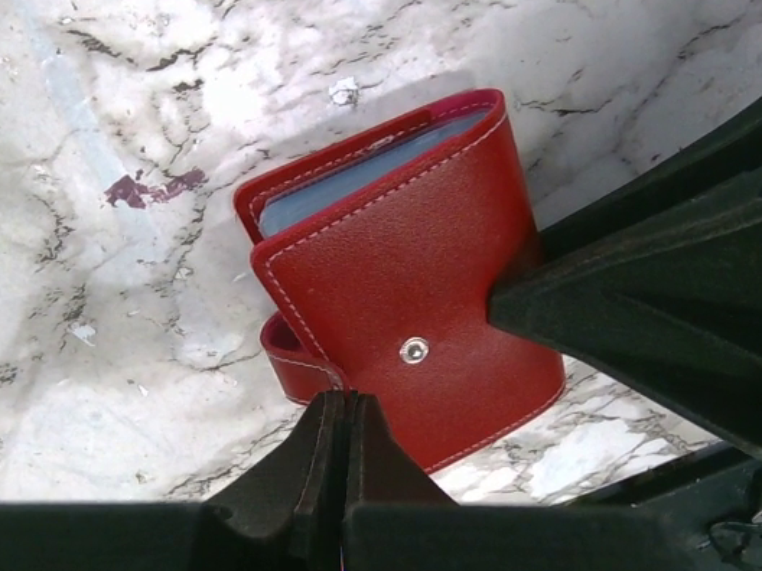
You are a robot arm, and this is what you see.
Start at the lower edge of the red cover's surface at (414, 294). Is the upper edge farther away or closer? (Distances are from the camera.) Closer.
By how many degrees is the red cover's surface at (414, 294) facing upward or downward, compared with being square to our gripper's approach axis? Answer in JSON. {"direction": "up", "degrees": 17}
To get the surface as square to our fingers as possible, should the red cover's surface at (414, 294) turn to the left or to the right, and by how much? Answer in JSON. {"turn": "left", "degrees": 18}
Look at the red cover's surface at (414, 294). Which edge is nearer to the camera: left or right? Left.
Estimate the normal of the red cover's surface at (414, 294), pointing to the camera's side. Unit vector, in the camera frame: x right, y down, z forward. [0.31, 0.45, -0.84]
